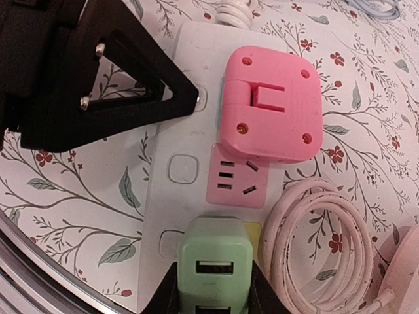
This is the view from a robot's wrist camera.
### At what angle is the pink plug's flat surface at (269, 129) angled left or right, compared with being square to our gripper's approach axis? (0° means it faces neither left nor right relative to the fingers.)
Right by 5°

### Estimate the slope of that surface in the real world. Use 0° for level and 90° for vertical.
3°

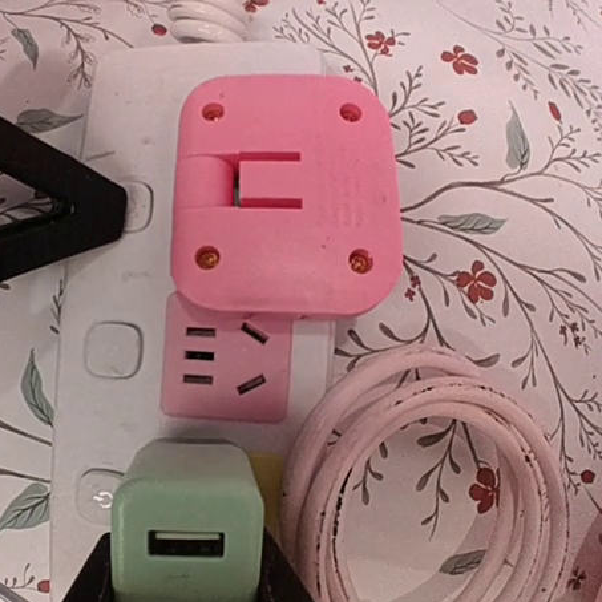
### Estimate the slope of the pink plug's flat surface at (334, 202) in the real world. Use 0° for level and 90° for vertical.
2°

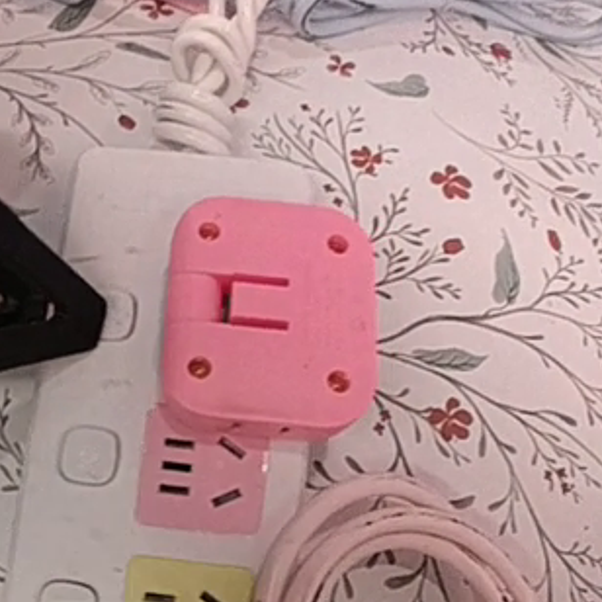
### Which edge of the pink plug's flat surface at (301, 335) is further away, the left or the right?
Right

